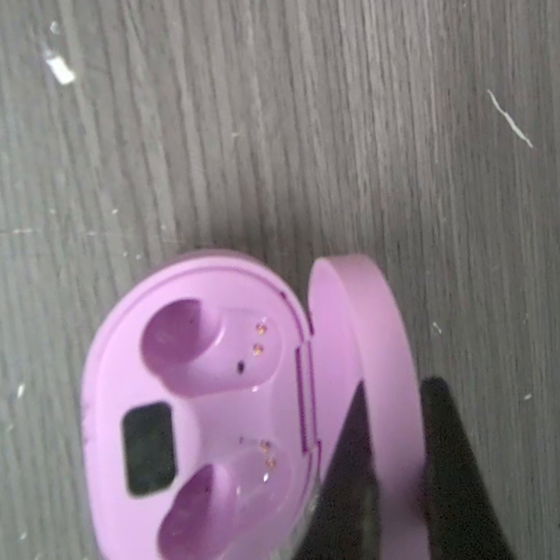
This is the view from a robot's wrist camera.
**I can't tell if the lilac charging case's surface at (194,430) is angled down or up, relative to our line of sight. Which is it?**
Down

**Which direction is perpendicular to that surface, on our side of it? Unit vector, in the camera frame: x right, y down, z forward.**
(0.14, 0.27, -0.95)

